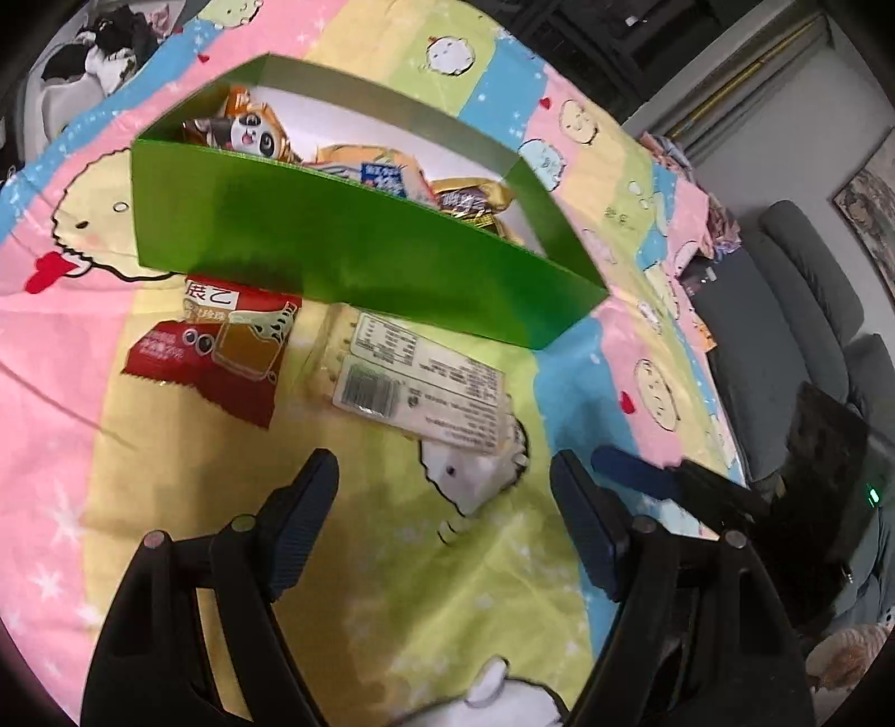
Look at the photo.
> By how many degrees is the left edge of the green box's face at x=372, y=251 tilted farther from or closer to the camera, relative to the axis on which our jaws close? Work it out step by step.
Normal (right, down, forward): x=0.13, y=0.87, z=-0.47
Line between the fingertips: x=1.00, y=0.01, z=0.01
Result: 8° closer
